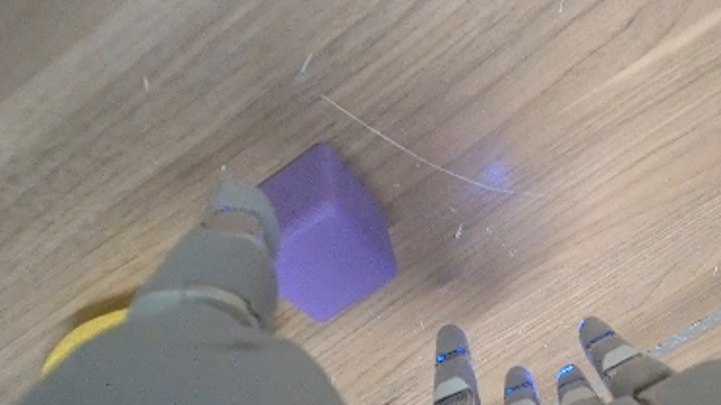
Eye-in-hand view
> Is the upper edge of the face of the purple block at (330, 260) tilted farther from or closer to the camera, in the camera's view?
Closer
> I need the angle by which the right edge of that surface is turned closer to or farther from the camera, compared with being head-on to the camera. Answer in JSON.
{"direction": "farther", "degrees": 7}
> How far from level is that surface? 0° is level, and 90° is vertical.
3 degrees
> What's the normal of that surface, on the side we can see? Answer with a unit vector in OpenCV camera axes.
x=0.14, y=0.49, z=-0.86
